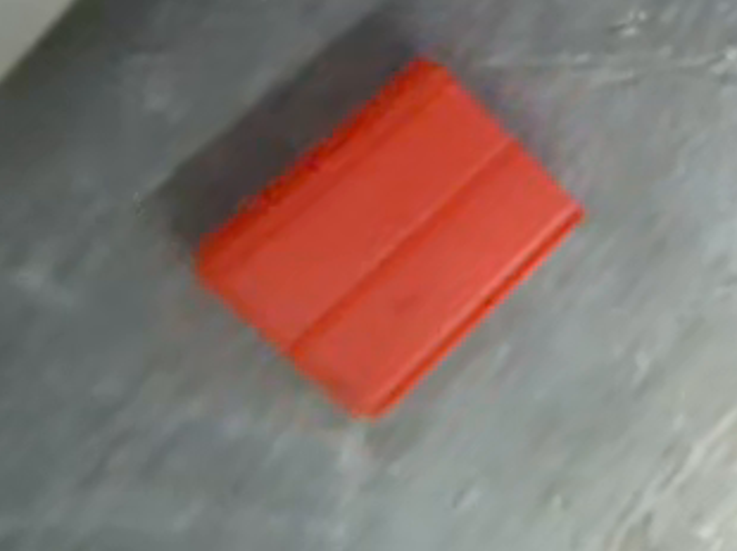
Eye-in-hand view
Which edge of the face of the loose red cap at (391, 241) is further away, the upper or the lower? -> Lower.
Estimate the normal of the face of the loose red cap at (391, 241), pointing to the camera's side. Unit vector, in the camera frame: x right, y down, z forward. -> x=0.15, y=0.24, z=-0.96
